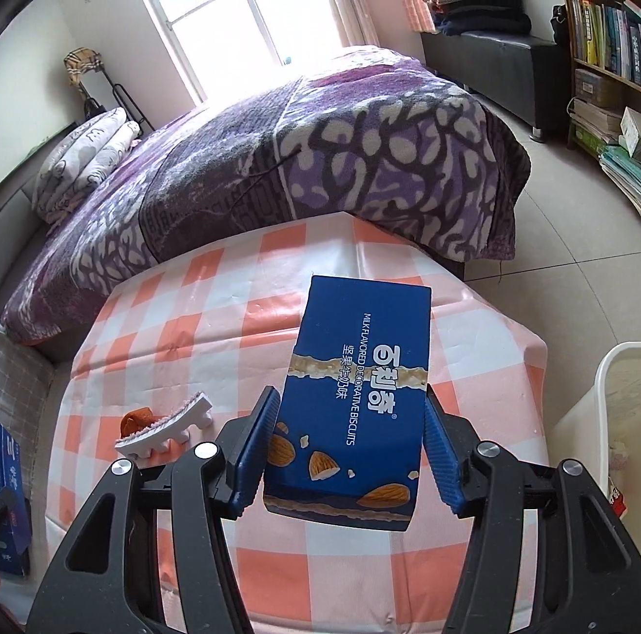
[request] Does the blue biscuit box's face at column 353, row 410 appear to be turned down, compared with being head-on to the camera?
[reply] No
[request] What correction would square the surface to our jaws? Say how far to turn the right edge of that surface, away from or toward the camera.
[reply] Turn it 4° away from the camera
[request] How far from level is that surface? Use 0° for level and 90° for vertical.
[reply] 11°
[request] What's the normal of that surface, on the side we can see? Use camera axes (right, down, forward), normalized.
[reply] x=-0.14, y=-0.52, z=-0.84
